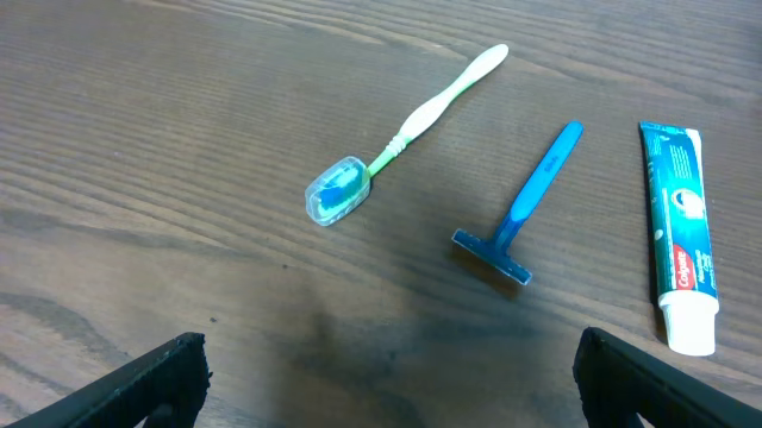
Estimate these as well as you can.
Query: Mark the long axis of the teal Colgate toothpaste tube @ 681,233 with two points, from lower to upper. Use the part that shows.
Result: 695,355 and 667,117
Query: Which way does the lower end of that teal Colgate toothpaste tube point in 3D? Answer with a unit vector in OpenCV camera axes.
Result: [-0.31, 0.79, -0.52]
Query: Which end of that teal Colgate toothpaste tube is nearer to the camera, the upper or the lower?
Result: lower
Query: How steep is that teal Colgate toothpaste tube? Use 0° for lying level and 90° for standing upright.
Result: 4°
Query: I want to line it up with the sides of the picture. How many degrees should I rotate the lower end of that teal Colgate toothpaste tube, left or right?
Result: turn it 7° left
